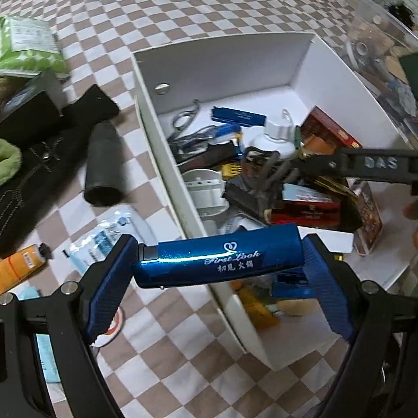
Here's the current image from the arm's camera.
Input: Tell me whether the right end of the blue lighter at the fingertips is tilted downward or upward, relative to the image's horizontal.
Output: upward
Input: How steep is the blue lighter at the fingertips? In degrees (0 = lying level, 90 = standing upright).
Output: 11°
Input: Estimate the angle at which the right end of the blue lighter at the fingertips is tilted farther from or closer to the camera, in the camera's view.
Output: 0°
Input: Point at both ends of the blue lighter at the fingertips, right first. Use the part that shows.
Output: (x=301, y=243) and (x=132, y=268)
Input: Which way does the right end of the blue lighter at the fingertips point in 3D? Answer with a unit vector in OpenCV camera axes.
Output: (0.99, -0.14, 0.00)
